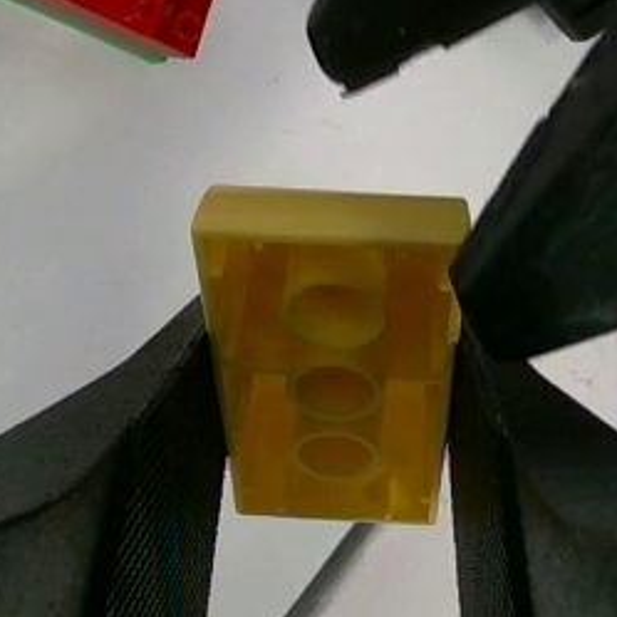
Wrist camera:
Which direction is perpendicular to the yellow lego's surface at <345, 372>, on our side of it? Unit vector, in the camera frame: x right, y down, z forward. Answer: x=-0.08, y=0.68, z=-0.72
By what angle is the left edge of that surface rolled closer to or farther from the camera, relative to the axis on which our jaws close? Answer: 1° farther.
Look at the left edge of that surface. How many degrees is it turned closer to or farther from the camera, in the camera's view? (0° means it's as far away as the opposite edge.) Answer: 4° farther.
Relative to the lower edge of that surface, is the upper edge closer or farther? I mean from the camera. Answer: Closer.
